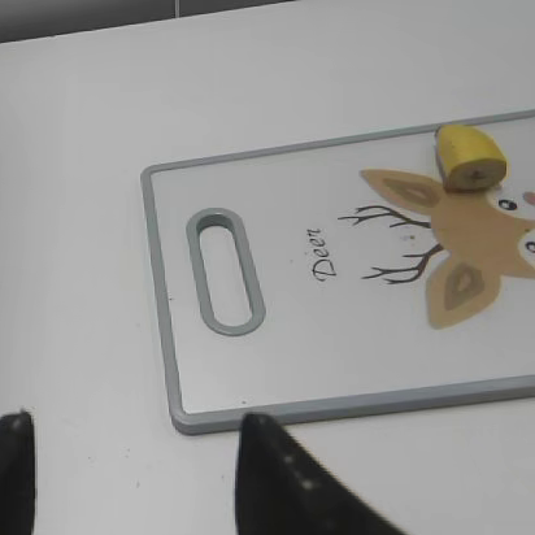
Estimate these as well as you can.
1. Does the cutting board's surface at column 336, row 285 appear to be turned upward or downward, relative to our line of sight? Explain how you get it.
Normal (right, down, forward): [0.06, -0.66, -0.75]
Result: Up
